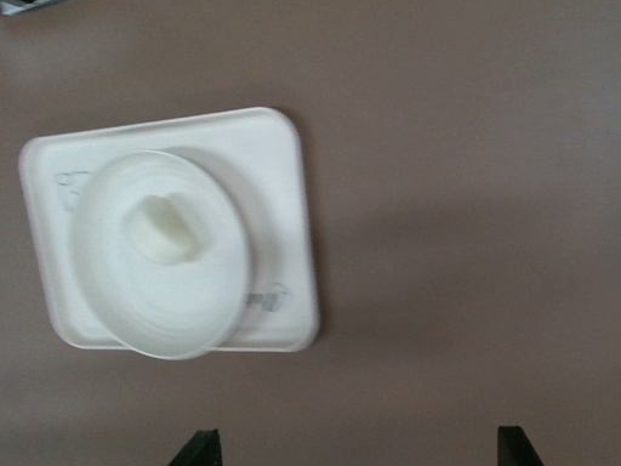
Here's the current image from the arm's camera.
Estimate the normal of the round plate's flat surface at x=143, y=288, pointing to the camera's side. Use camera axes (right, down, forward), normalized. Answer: (-0.39, 0.13, -0.91)
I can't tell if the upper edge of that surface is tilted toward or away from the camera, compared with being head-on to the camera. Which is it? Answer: toward
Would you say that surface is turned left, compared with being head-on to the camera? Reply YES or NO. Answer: YES
